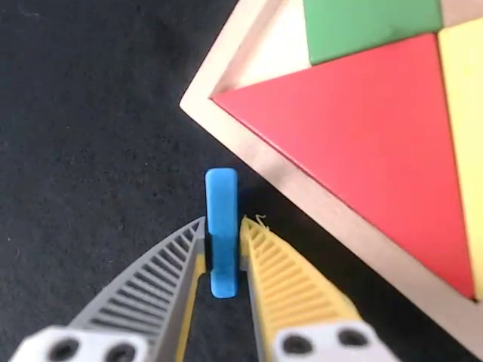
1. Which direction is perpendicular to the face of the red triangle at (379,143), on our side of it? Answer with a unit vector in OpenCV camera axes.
[-0.46, -0.04, -0.89]
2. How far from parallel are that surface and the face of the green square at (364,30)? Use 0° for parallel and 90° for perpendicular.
1 degree
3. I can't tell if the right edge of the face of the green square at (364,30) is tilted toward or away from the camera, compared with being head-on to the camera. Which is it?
Toward
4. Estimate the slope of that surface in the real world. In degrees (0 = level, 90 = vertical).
3 degrees
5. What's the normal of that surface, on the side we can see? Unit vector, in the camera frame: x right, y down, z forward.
[-0.44, -0.05, -0.89]
